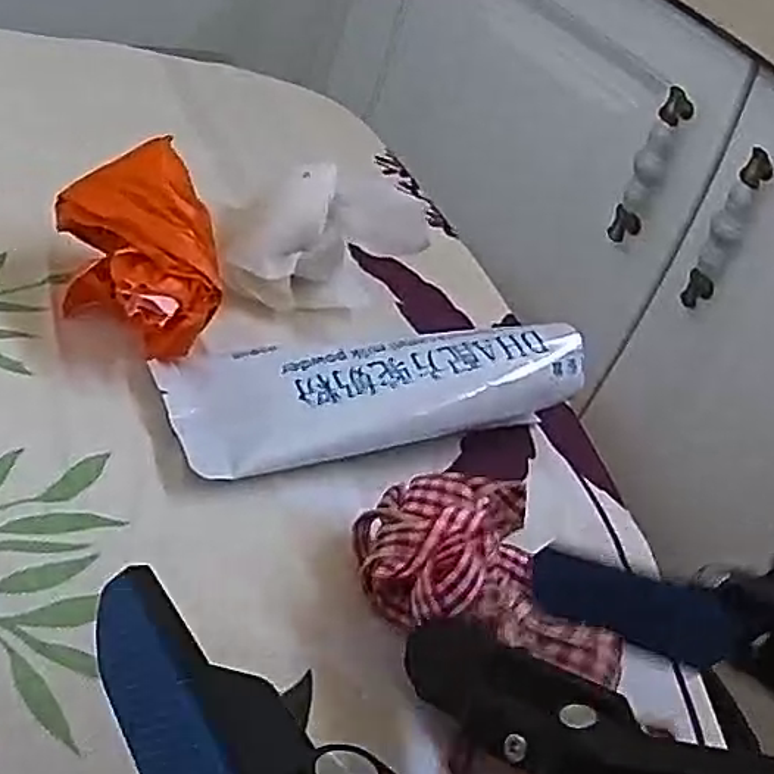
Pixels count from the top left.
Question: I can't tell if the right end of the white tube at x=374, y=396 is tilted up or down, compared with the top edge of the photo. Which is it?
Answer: up

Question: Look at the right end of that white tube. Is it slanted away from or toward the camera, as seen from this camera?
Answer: away

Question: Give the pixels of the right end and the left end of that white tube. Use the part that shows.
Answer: x=584, y=358 and x=159, y=429

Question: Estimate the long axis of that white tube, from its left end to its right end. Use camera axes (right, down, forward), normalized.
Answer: [0.85, -0.13, 0.50]

